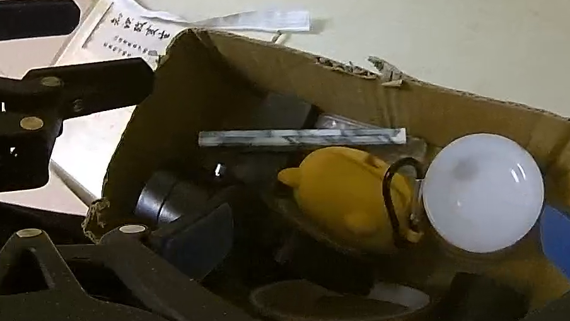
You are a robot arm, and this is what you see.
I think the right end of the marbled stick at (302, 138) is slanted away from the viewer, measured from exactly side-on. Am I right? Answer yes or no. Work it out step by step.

Ends: right (408, 134); left (197, 140)
Axis, left to right (right, down, forward): x=0.98, y=-0.02, z=-0.20
Result: No

